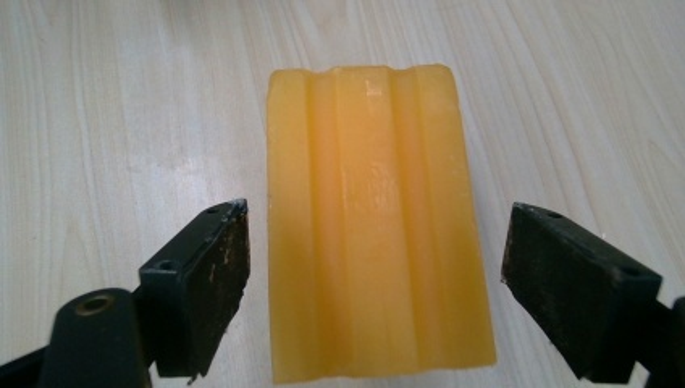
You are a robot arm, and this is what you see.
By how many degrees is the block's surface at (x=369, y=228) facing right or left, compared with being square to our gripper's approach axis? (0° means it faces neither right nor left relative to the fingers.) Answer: 2 degrees right
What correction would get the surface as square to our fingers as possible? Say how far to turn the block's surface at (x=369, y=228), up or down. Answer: turn it 31 degrees down
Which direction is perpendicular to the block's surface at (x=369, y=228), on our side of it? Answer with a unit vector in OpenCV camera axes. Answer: x=0.03, y=-0.22, z=-0.98
